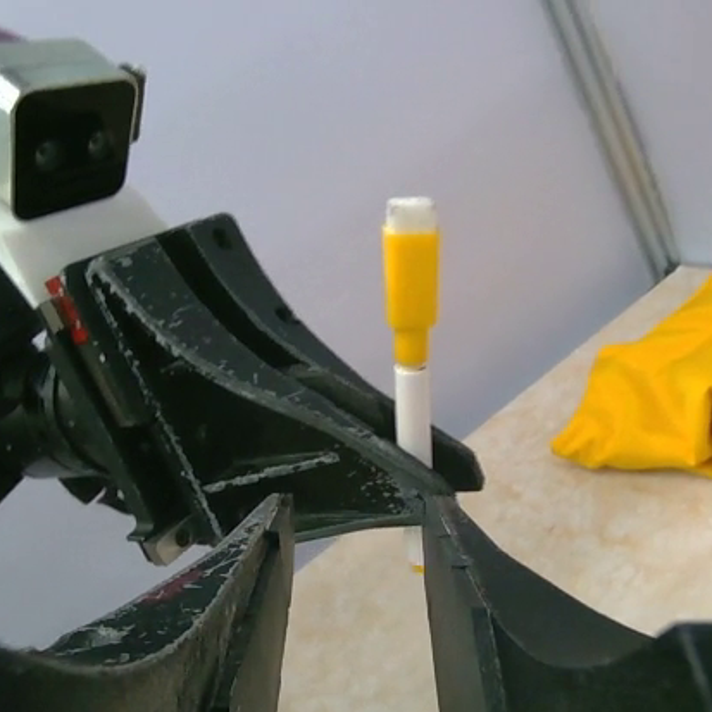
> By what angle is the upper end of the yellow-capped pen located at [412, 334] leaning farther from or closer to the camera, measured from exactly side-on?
30 degrees closer to the camera
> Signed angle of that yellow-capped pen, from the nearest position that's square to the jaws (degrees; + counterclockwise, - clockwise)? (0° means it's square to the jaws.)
3
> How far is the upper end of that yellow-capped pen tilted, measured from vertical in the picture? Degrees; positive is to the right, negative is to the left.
-1
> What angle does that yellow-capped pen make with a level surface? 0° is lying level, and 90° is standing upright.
61 degrees
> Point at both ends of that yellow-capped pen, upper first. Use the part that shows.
[411, 197] and [413, 464]
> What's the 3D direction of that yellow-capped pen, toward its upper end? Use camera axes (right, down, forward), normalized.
(-0.06, -0.86, -0.51)
